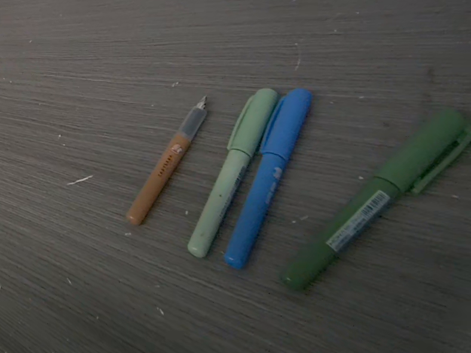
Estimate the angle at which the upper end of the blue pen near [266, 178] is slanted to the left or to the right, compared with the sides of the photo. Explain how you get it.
Ends: upper [298, 87]; lower [233, 267]
Result: To the right by 20 deg

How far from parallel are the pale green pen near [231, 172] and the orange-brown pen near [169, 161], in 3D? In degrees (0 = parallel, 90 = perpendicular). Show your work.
Ends: upper [268, 88]; lower [194, 255]
Axis, lower to upper (right, down, forward): [0.35, -0.81, 0.48]
Other ends: upper [208, 97]; lower [131, 222]
Other axis, lower to upper: [0.40, -0.78, 0.48]
Result: 4 deg

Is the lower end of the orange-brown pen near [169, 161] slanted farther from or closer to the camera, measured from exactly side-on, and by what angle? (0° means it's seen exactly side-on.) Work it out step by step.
Ends: lower [131, 222]; upper [208, 97]
Axis, upper to lower (right, down, forward): [-0.40, 0.78, -0.48]
Result: Closer to the camera by 28 deg

